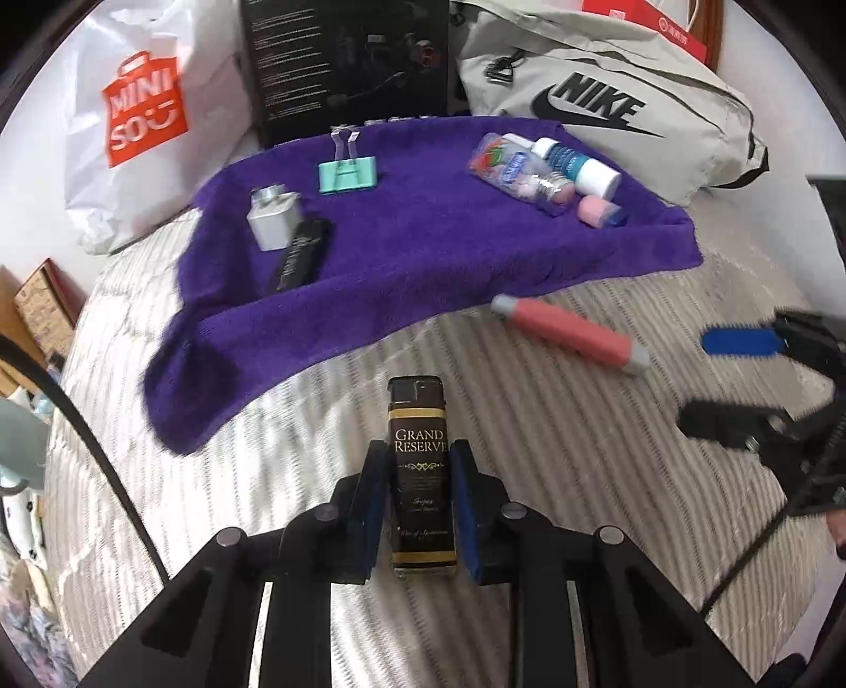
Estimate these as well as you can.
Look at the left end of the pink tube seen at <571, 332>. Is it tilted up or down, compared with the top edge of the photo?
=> Up.
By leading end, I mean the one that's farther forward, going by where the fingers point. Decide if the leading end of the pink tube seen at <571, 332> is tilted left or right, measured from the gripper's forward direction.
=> Left.
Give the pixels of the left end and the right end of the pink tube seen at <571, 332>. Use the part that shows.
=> <491, 302> and <649, 366>
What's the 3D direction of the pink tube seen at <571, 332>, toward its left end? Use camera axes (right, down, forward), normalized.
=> [-0.91, -0.34, 0.25]
